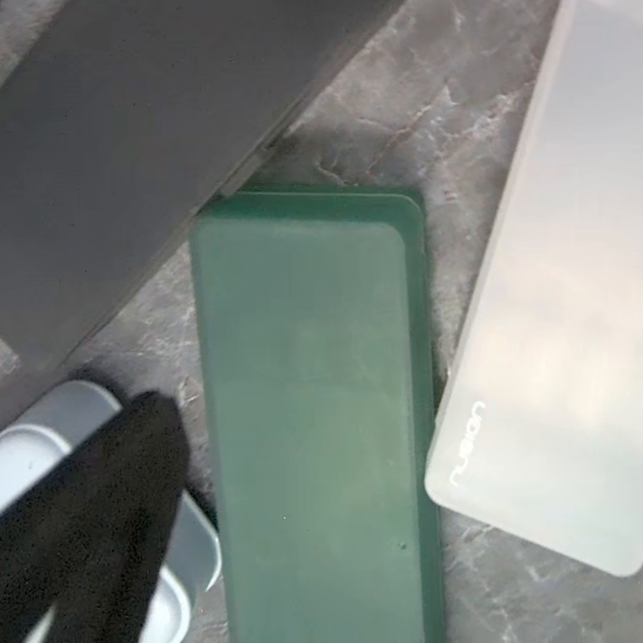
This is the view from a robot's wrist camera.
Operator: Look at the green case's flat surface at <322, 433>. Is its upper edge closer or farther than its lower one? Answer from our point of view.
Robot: closer
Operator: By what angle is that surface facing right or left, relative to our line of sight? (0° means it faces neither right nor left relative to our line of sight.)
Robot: 20 degrees left
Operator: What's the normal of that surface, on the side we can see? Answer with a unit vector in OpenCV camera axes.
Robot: x=-0.29, y=0.48, z=-0.83
